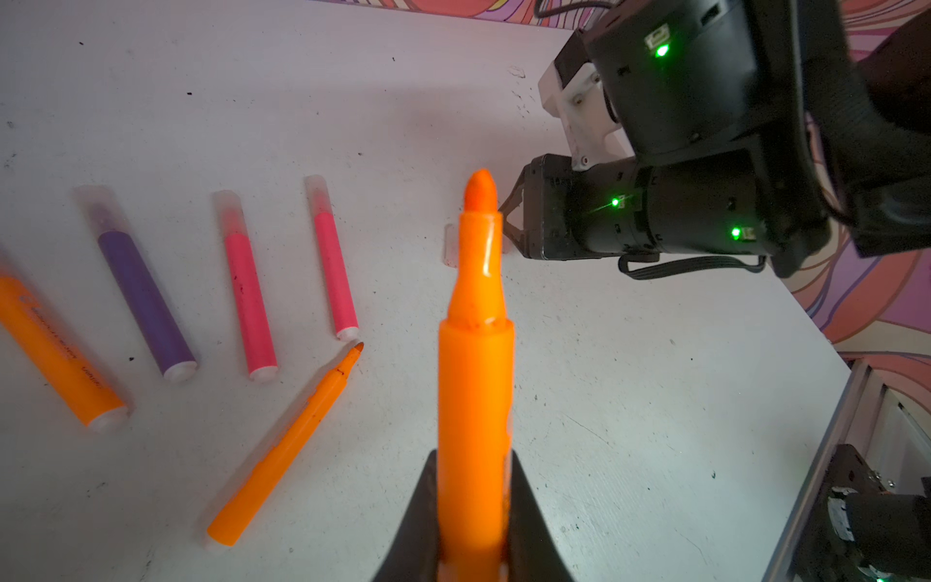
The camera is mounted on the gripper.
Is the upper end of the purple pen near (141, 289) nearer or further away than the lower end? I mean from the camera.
Further away.
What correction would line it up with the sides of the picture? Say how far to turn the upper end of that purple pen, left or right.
Turn it 26 degrees right.
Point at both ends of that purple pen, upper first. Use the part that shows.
(89, 185) and (185, 380)
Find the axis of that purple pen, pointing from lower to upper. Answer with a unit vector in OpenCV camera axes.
(-0.61, -0.77, 0.20)
